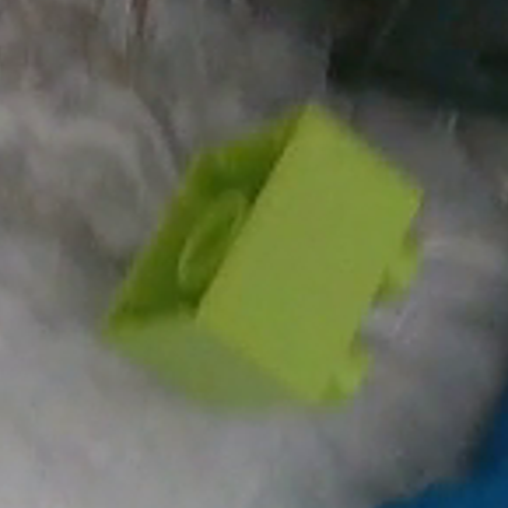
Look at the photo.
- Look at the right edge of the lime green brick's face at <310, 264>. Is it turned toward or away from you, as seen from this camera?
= Away.
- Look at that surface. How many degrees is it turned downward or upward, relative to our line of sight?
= Up by 5°.
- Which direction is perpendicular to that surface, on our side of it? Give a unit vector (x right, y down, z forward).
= x=0.45, y=-0.09, z=-0.89
